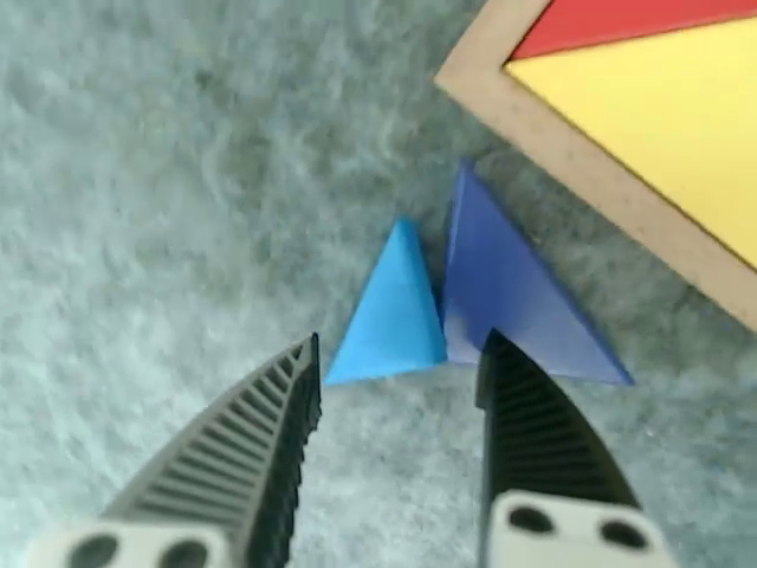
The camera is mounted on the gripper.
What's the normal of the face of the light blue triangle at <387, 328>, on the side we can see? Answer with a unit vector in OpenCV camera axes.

[-0.34, 0.17, -0.93]

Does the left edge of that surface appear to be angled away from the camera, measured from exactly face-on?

Yes

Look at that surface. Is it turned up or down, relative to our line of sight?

Down

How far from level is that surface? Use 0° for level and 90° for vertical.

17°

